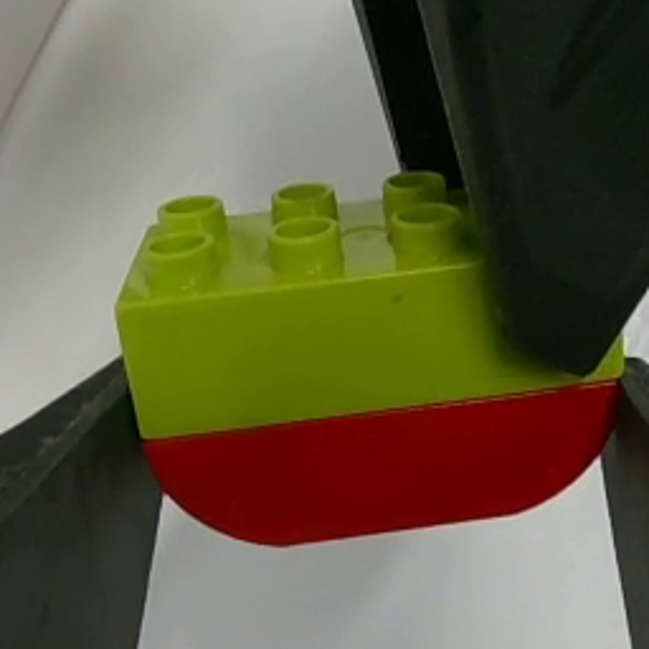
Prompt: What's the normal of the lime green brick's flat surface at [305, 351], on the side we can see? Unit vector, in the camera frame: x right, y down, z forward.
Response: x=0.02, y=0.43, z=-0.90

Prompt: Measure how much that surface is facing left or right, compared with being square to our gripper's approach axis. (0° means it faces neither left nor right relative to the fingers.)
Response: 7° right

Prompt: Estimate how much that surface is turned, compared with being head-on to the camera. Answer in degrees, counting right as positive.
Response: 0

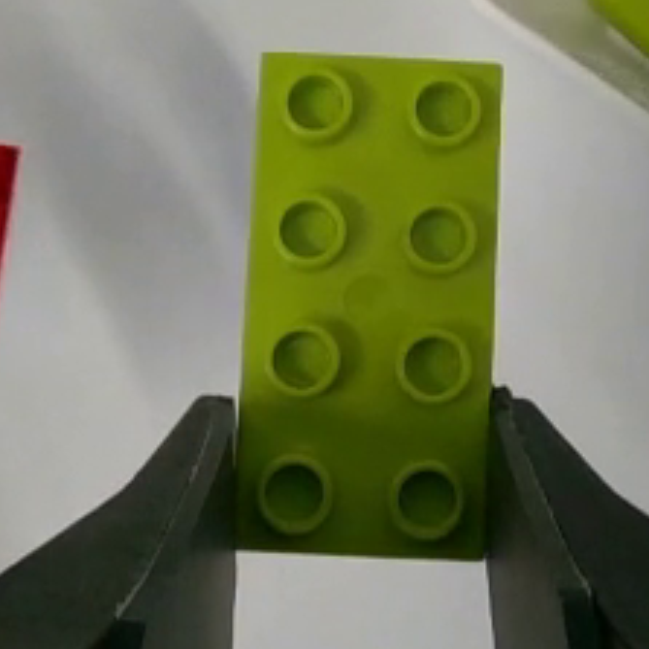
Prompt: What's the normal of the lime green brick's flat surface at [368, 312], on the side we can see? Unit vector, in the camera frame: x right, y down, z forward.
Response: x=-0.02, y=-0.12, z=-0.99

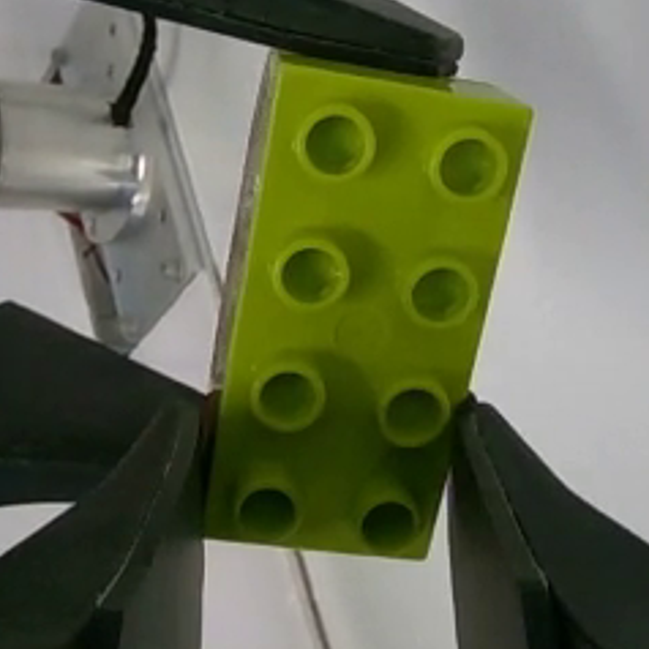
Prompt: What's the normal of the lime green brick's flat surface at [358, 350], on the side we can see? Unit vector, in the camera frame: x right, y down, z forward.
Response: x=0.09, y=0.27, z=-0.96

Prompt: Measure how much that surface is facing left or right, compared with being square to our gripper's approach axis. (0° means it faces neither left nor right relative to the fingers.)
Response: 8° right

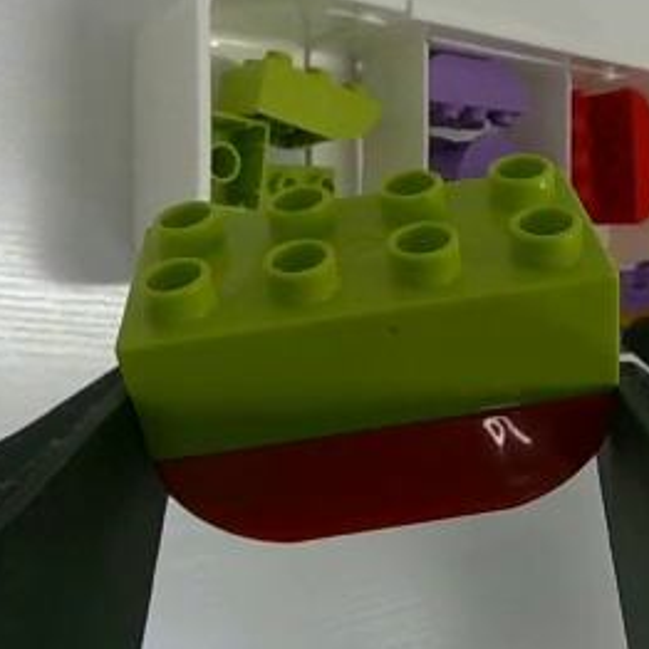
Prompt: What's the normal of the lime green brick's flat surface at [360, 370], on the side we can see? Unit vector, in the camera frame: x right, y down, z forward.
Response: x=0.02, y=0.52, z=-0.85

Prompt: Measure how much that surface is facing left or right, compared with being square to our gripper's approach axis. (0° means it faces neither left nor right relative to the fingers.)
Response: 7° right

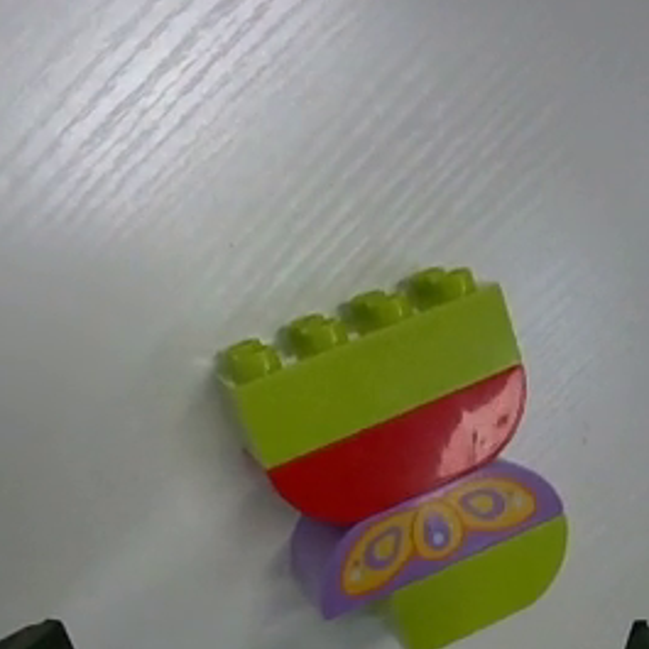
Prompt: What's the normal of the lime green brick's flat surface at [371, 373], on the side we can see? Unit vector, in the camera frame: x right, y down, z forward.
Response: x=0.24, y=0.03, z=-0.97

